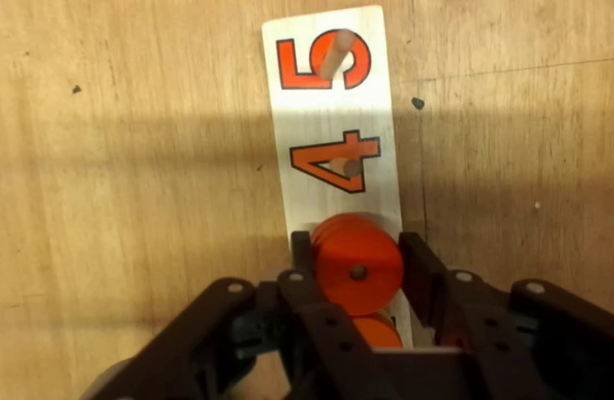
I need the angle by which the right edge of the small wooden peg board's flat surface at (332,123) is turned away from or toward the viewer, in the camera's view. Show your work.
Normal (right, down, forward): [0.04, 0.13, -0.99]
Result: away by 6 deg
